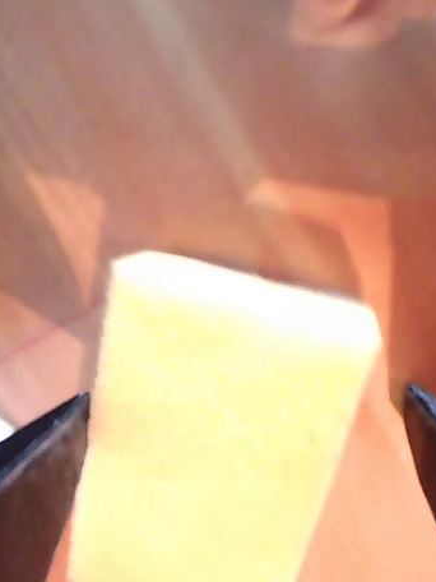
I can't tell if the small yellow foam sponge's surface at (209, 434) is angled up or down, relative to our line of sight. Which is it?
down

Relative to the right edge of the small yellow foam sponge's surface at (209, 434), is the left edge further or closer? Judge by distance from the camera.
further

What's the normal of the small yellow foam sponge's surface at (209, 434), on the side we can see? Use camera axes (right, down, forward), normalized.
[-0.25, 0.32, -0.91]

